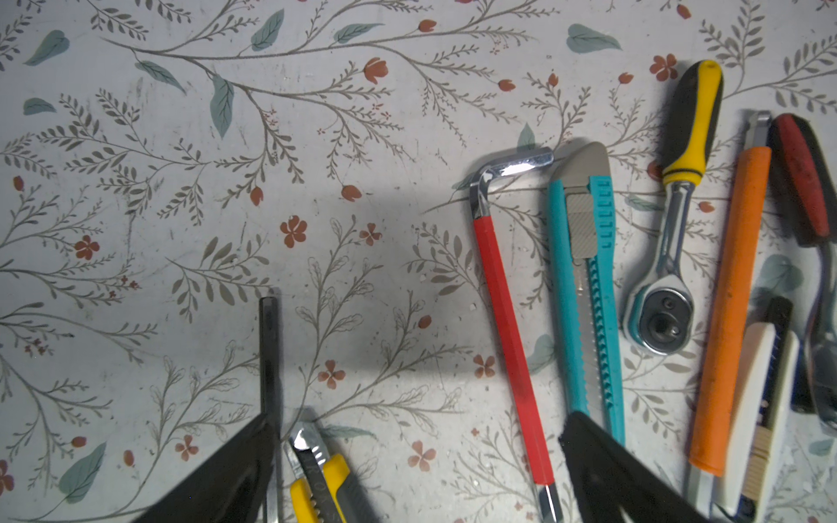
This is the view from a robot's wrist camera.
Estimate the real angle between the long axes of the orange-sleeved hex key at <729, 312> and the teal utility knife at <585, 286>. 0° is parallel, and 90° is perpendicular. 19 deg
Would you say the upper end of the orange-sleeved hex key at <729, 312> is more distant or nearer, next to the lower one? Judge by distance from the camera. more distant
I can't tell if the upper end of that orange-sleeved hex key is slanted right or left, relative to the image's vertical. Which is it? right
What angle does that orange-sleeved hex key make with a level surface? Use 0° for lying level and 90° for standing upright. 0 deg
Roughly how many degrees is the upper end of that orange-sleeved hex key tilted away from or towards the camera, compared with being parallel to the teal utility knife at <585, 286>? 16 deg away from the camera
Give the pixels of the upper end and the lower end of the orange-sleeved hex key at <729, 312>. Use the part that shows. <761, 111> and <698, 511>
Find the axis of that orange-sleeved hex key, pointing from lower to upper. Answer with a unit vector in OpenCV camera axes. (0.28, -0.95, 0.11)
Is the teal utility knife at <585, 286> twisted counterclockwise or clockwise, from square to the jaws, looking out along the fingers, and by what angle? 3 deg counterclockwise
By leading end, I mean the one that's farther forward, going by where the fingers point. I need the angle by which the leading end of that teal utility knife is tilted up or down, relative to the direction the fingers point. 61 deg up
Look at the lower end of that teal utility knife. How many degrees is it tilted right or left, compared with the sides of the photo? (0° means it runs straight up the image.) 4 deg right
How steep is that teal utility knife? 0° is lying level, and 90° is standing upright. 5 deg
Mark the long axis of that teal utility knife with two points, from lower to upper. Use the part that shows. <595, 439> and <576, 146>
